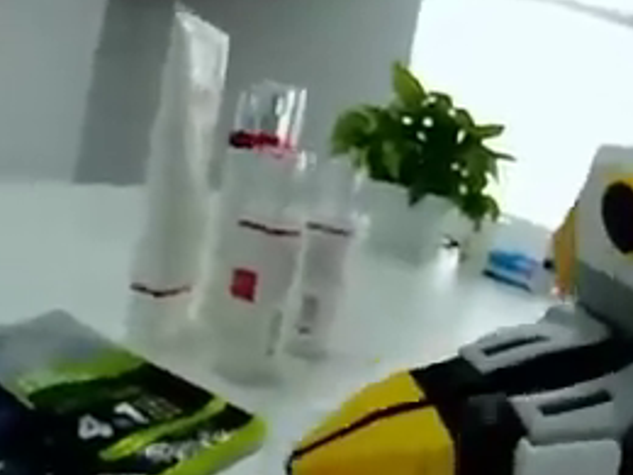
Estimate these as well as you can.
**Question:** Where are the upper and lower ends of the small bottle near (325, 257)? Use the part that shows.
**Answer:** (342, 158) and (305, 356)

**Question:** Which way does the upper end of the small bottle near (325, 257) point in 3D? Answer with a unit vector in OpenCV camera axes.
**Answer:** [0.18, -0.98, -0.10]

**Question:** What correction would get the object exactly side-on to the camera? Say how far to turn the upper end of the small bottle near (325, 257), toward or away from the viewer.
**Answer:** Turn it away from the viewer by 8°

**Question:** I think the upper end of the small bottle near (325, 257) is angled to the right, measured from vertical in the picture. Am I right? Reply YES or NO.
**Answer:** YES

